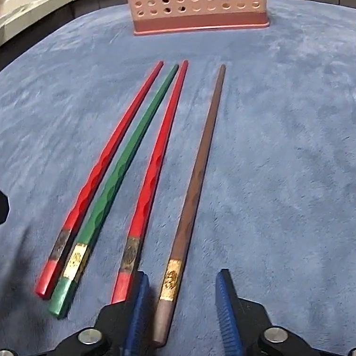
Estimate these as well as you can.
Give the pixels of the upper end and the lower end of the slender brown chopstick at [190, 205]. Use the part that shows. [224, 64] and [156, 346]
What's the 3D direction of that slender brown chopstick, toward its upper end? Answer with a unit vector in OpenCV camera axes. [0.21, -0.72, 0.66]
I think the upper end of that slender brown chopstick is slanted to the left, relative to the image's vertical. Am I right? no
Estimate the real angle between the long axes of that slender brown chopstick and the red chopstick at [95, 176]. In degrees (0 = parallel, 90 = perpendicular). 0°
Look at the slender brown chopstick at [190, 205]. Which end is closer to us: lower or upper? lower
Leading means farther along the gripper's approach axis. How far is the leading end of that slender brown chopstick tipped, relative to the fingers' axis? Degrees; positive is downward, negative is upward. -39
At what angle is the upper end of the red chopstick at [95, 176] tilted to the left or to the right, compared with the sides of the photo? right by 27°
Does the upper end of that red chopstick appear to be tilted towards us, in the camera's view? no
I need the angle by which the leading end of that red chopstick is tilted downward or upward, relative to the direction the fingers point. up by 39°
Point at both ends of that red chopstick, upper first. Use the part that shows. [162, 61] and [41, 298]
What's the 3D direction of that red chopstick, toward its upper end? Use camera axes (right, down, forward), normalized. [0.21, -0.73, 0.65]
